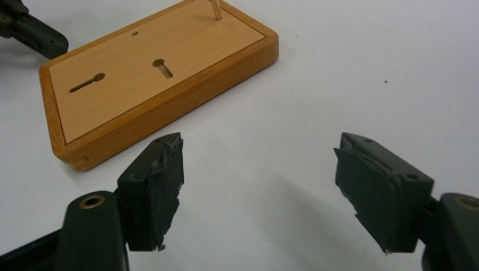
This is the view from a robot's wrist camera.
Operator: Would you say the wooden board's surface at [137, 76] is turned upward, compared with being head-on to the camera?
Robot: yes
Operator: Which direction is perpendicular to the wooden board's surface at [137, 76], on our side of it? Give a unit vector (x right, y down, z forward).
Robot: (-0.14, -0.57, -0.81)
